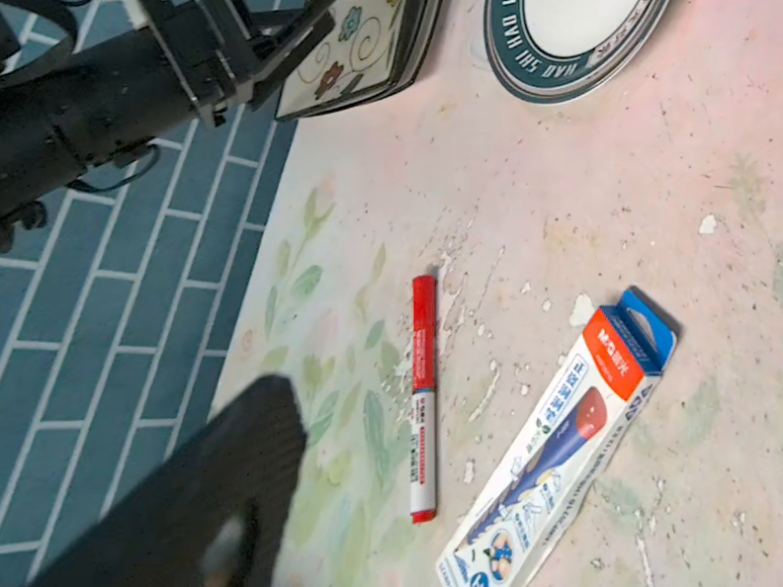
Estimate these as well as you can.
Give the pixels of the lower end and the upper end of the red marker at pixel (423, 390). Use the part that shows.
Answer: (423, 522) and (424, 275)
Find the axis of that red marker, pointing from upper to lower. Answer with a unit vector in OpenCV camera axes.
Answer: (0.01, 0.96, -0.28)
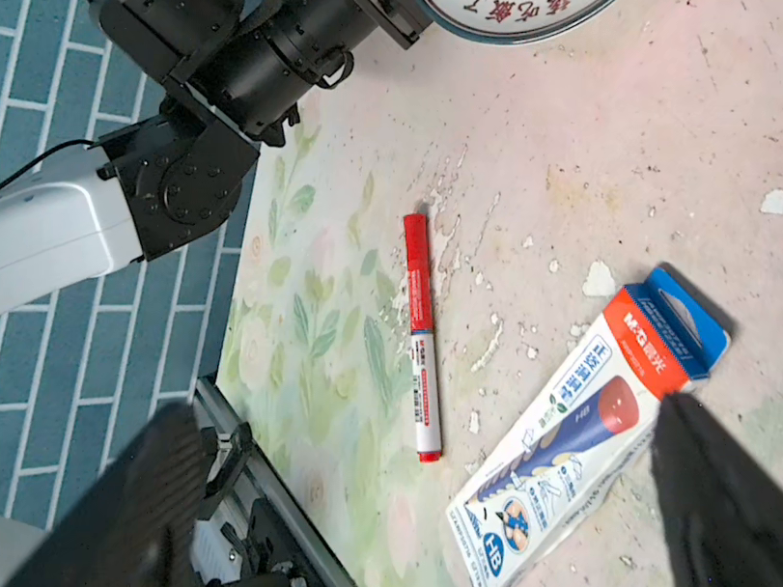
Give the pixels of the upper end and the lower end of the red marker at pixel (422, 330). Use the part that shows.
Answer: (415, 214) and (430, 461)
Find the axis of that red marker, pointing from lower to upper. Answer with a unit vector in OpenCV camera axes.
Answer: (-0.05, -0.99, 0.11)
